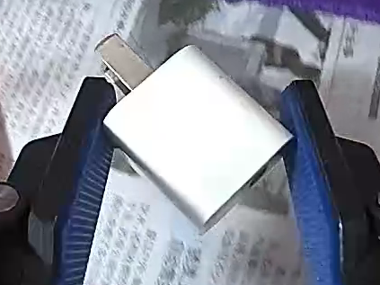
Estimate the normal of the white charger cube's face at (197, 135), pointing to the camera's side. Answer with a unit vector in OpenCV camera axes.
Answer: x=-0.08, y=-0.23, z=-0.97
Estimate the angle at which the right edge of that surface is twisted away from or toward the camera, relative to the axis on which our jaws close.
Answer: 4 degrees toward the camera
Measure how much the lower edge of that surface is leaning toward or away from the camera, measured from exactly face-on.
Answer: 14 degrees toward the camera
